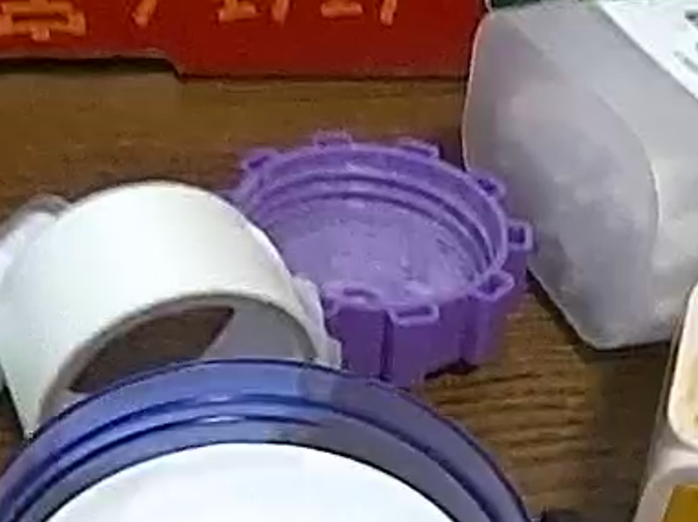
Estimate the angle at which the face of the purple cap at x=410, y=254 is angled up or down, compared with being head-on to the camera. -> 49 degrees up
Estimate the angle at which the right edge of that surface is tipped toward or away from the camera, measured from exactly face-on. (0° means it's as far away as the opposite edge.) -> 6 degrees away
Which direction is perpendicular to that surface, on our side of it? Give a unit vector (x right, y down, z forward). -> x=0.04, y=-0.74, z=-0.67
